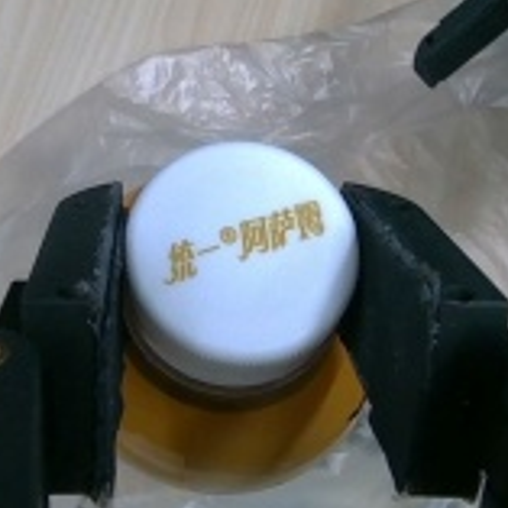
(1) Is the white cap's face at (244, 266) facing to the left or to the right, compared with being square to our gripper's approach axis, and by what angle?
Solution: to the right by 1°
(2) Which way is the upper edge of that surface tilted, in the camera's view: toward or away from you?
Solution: away from me
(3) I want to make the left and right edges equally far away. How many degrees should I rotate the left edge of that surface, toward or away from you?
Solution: turn it away from me by 7°
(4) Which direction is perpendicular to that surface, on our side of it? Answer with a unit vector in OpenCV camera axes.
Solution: x=0.13, y=-0.30, z=-0.95
